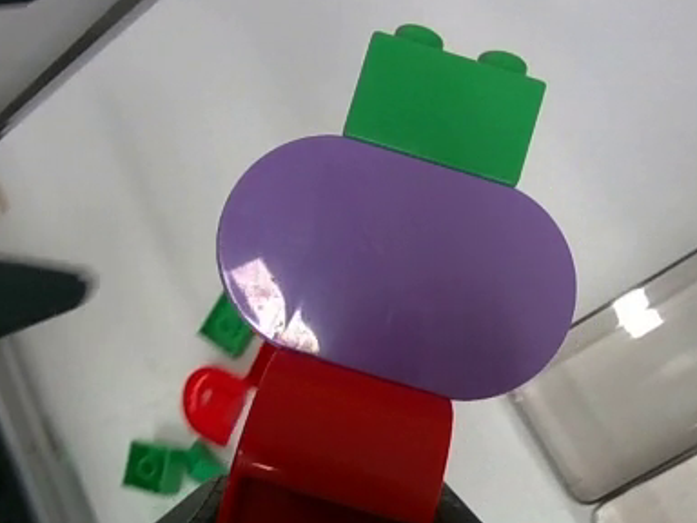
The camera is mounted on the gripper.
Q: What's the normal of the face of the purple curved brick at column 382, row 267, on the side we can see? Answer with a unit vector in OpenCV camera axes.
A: (-0.02, -0.15, -0.99)
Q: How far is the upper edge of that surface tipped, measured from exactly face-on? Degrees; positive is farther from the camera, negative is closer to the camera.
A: 8
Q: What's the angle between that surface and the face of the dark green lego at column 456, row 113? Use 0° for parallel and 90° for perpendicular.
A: 2°
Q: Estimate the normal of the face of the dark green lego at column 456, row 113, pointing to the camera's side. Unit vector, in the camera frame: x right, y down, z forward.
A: (0.01, -0.14, -0.99)
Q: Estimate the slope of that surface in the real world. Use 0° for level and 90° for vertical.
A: 23°
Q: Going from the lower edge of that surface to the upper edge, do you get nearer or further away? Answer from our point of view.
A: Further away
